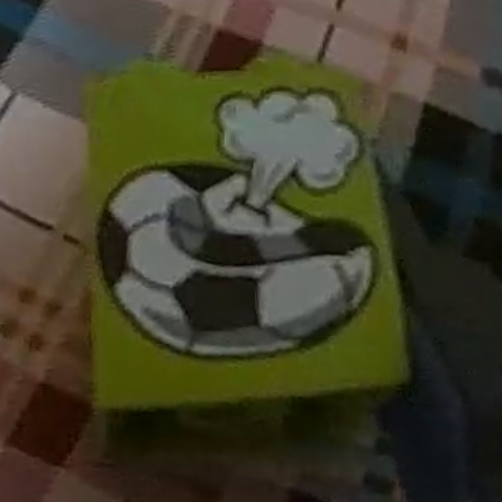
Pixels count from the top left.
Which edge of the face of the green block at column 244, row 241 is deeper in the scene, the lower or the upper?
upper

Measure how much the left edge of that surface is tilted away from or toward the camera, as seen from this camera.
6° toward

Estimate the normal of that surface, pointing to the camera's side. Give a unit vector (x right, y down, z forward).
[0.10, -0.41, -0.90]

